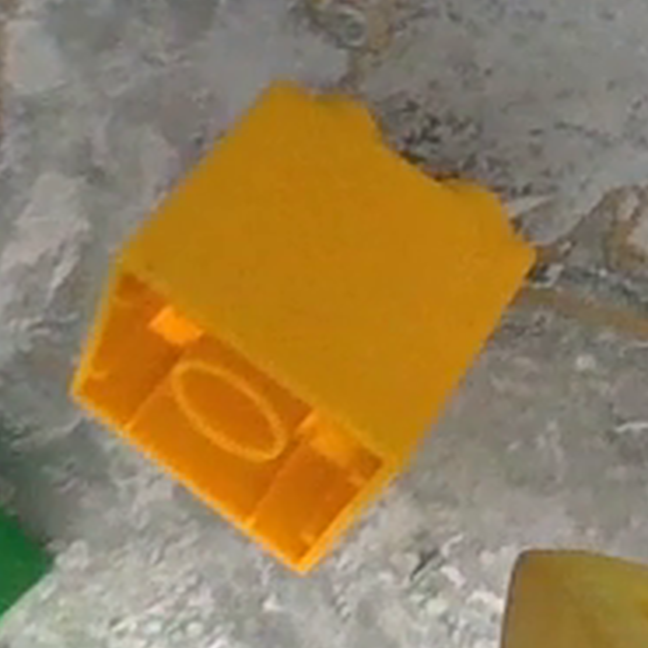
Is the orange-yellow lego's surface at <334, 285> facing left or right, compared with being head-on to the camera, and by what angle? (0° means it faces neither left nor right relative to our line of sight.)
Right by 21 degrees.
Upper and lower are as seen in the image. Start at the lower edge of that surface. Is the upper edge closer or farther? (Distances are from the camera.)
Farther.
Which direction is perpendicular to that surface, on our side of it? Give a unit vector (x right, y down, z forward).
[0.30, -0.46, -0.83]
